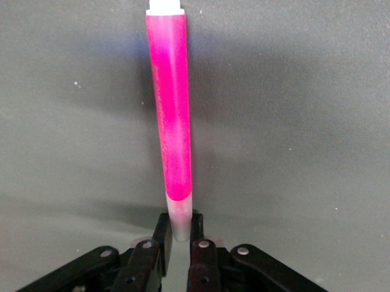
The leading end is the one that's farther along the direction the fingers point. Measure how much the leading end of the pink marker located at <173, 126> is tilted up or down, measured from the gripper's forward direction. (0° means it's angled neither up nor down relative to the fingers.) 64° down.
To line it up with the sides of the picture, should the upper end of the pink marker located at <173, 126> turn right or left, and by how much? Turn it 5° right.
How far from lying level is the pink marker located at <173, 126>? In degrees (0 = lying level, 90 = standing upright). 1°.
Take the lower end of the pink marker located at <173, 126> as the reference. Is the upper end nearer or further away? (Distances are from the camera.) Nearer.
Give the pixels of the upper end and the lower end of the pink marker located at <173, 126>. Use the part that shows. <163, 0> and <182, 240>
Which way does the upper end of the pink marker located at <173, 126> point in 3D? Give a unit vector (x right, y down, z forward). [-0.02, -0.86, -0.51]
